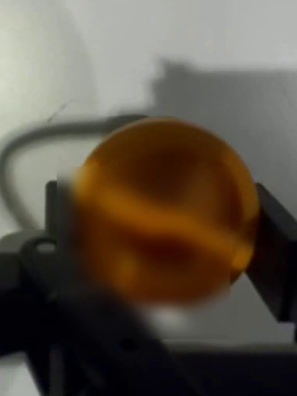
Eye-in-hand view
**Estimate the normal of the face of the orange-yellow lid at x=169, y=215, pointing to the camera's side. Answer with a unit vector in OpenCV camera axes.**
x=0.20, y=-0.05, z=-0.98

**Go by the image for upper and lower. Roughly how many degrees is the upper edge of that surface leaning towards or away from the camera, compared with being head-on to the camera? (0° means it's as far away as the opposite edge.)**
1 degree away

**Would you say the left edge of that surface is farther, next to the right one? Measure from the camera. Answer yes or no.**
no

